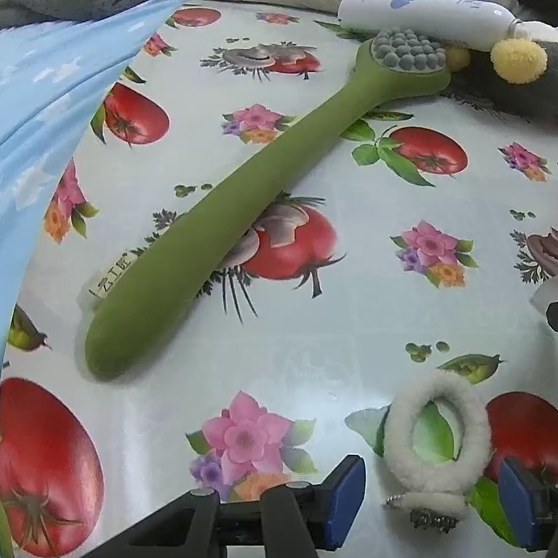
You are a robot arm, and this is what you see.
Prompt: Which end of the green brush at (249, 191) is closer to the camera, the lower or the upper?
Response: the lower end

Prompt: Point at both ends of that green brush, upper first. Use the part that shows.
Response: (436, 40) and (99, 380)

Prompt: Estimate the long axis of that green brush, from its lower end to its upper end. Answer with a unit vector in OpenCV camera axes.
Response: x=0.48, y=-0.68, z=0.56

